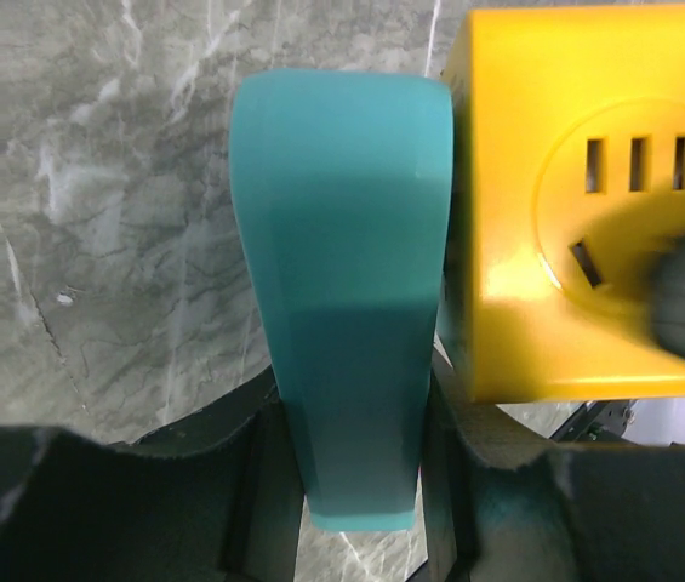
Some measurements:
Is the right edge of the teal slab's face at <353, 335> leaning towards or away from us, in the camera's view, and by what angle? 1 degree towards
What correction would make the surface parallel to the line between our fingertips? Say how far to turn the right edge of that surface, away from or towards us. turn it 3 degrees towards us
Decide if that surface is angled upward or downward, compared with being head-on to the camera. down
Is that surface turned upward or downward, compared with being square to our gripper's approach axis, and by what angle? 10 degrees up
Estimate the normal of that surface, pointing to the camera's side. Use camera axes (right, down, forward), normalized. (-0.03, 0.64, -0.77)
